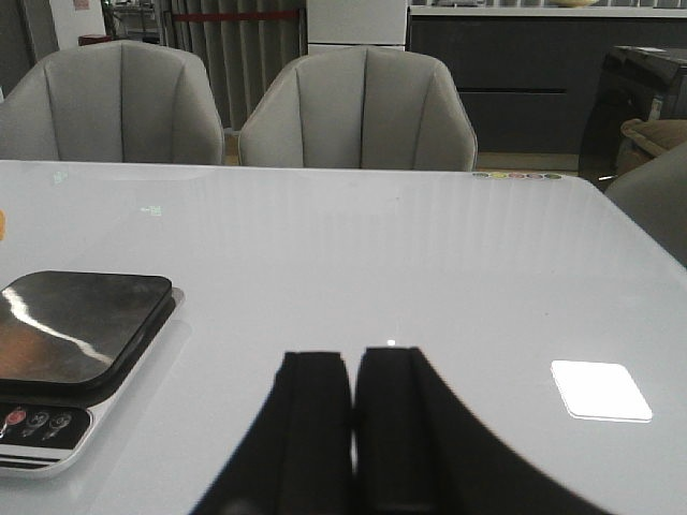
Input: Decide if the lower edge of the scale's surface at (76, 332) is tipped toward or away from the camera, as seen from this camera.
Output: Toward
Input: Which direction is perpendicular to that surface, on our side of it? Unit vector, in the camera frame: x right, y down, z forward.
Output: [0.00, -0.89, -0.46]
